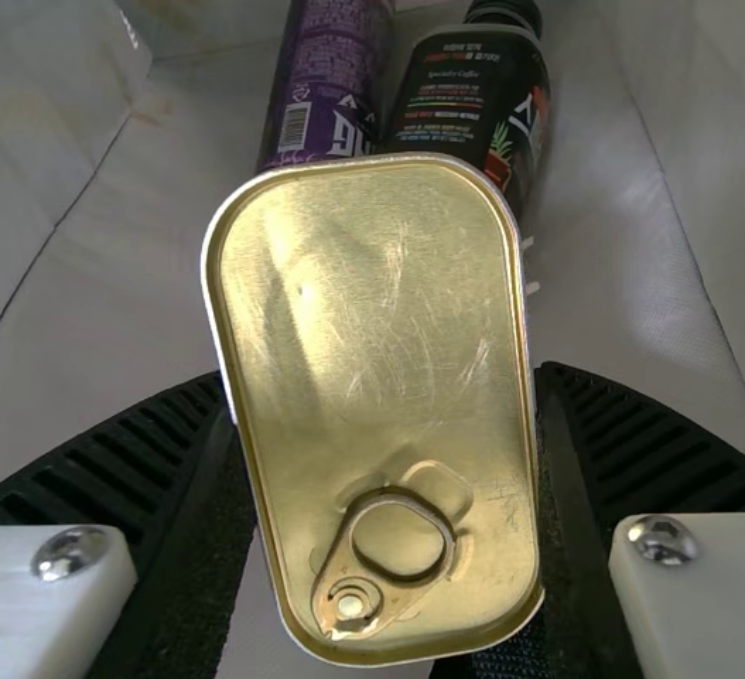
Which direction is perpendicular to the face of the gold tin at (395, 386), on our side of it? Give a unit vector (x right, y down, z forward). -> x=-0.04, y=0.13, z=-0.99
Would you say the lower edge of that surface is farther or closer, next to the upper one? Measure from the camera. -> farther
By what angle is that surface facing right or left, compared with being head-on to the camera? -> 0 degrees
